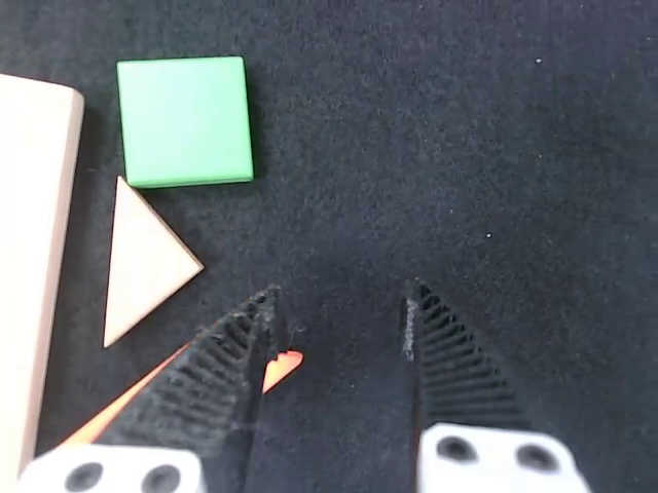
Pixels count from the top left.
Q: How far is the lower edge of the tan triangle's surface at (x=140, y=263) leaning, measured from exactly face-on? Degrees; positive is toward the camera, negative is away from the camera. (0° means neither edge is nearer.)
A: -3
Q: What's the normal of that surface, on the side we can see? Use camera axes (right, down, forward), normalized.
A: (0.15, 0.01, -0.99)
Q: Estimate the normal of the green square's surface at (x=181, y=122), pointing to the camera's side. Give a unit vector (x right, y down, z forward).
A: (0.12, 0.00, -0.99)
